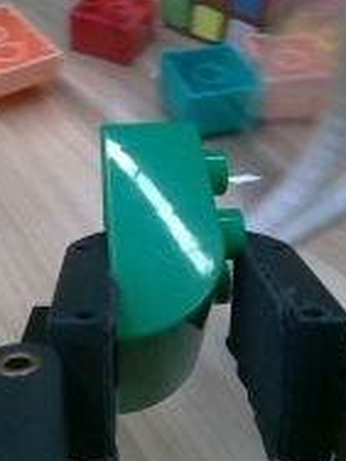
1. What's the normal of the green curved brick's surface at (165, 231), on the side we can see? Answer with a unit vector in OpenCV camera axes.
x=0.06, y=-0.53, z=-0.85
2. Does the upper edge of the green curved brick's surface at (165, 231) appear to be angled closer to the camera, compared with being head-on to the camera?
no
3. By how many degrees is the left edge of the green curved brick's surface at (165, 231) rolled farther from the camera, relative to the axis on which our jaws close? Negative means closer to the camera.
1
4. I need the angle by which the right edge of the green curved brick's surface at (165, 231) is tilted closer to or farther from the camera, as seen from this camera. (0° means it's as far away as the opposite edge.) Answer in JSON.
{"direction": "farther", "degrees": 3}
